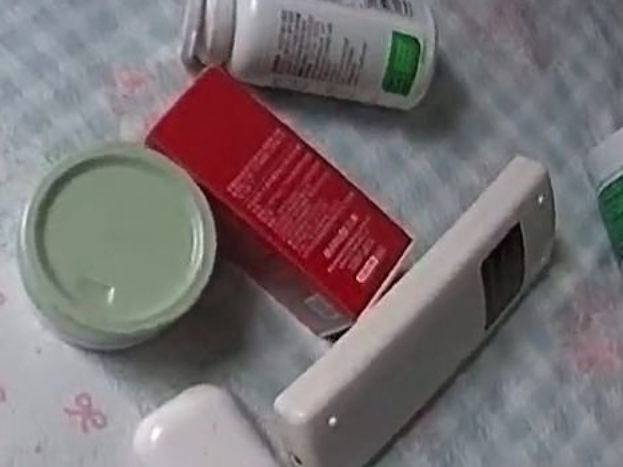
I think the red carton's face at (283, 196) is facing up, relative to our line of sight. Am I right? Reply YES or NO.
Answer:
YES
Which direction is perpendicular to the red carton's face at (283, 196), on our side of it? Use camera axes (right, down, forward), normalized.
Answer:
[0.32, -0.29, -0.90]
